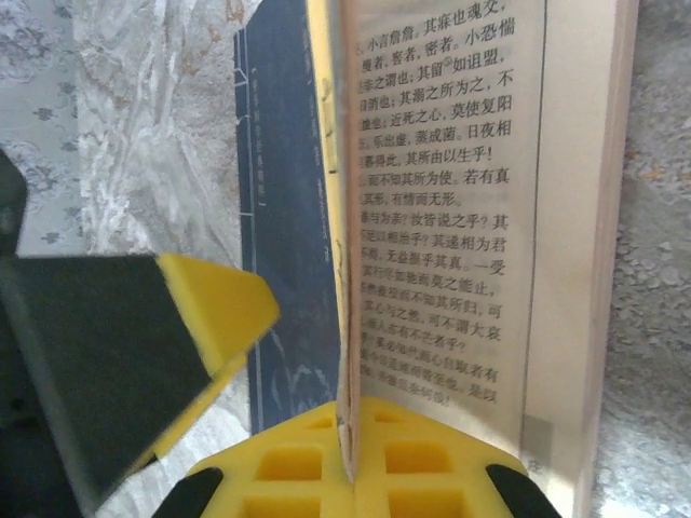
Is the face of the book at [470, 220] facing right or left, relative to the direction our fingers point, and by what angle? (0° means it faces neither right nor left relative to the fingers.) Left by 42°
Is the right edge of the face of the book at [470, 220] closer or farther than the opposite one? Closer
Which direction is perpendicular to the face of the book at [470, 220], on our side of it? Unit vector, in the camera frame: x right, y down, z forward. (-0.66, 0.11, -0.74)
